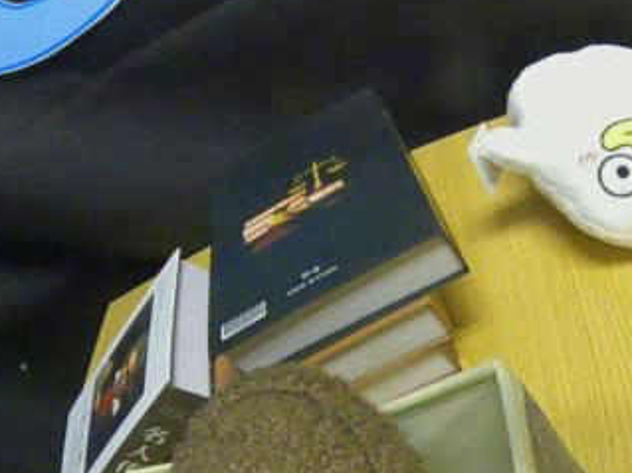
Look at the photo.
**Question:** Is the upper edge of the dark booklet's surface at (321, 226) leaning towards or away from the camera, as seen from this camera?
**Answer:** Away.

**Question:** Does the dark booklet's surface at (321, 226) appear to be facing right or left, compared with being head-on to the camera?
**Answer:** Left.

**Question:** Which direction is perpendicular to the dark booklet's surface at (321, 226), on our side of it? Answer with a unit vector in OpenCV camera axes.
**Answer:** x=-0.55, y=-0.67, z=-0.50

